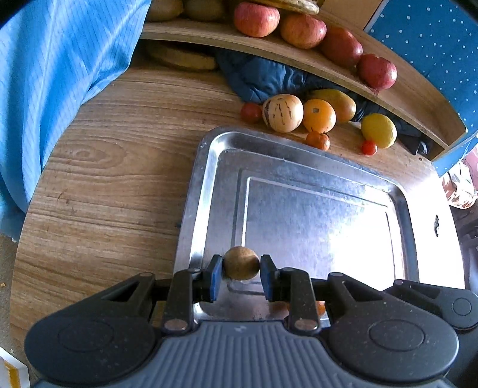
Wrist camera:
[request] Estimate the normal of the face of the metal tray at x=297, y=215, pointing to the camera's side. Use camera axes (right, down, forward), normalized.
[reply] (0.25, -0.40, -0.88)
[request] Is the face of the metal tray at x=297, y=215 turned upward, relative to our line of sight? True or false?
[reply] True.
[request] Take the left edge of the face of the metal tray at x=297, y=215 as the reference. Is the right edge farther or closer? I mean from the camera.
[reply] Farther.
